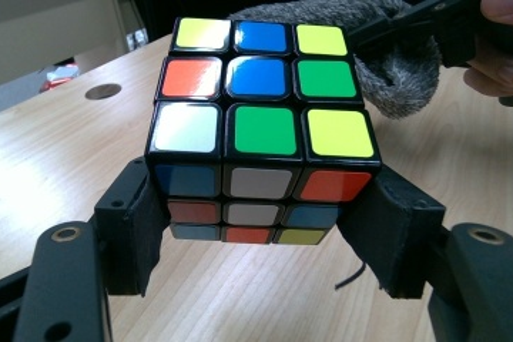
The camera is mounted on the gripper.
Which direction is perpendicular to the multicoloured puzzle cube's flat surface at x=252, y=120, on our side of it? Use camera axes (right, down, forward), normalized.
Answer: [0.10, -0.43, -0.90]
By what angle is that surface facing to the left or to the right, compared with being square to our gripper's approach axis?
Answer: 0 degrees.
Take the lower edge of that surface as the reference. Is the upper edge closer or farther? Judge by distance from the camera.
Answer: Farther.
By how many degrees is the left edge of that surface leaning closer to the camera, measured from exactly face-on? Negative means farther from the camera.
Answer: 6
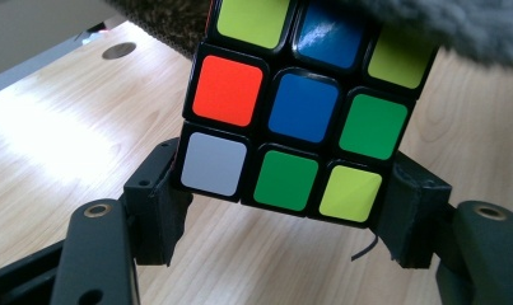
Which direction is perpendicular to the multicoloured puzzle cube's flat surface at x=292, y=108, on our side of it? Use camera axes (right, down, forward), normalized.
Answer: [0.05, 0.28, -0.96]
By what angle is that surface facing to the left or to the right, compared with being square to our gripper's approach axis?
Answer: Right by 1 degree.
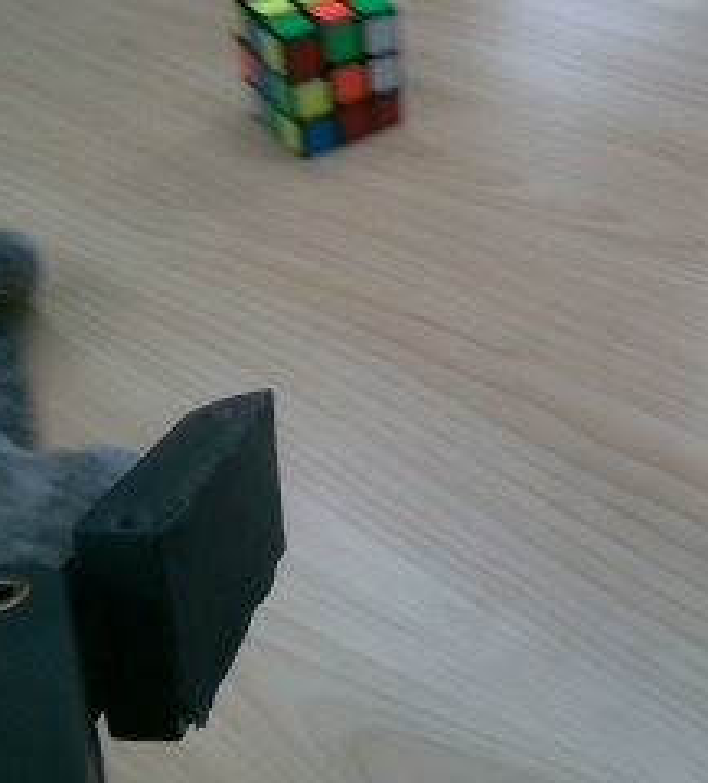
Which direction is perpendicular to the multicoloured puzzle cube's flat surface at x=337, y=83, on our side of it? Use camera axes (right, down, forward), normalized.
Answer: [0.50, 0.60, -0.62]
